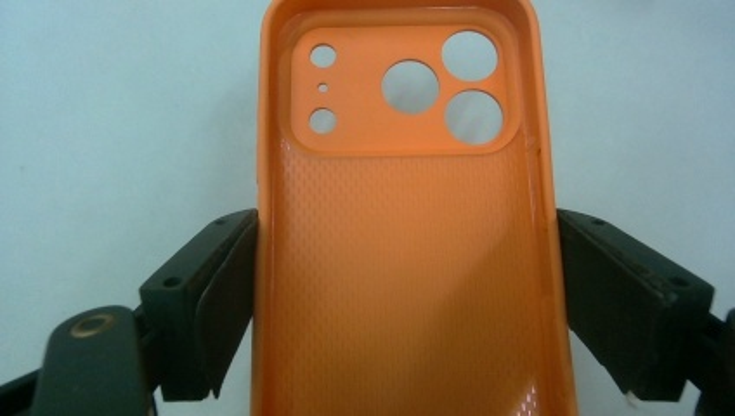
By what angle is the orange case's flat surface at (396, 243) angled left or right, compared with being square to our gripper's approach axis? 0 degrees
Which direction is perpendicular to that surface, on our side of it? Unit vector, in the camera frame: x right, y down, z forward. x=0.00, y=-0.16, z=-0.99
